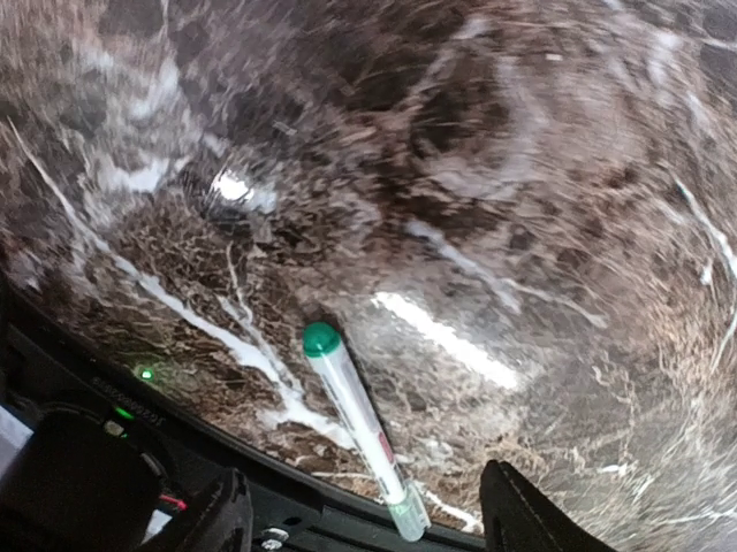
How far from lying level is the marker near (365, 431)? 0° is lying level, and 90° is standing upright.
1 deg

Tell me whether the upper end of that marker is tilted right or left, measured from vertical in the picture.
Left

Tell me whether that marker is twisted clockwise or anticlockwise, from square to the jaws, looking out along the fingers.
Anticlockwise

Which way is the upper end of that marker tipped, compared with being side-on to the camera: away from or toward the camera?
Toward

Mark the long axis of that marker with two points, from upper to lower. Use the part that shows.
(313, 323) and (422, 538)

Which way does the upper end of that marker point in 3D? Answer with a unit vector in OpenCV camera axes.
[-0.31, -0.85, -0.43]

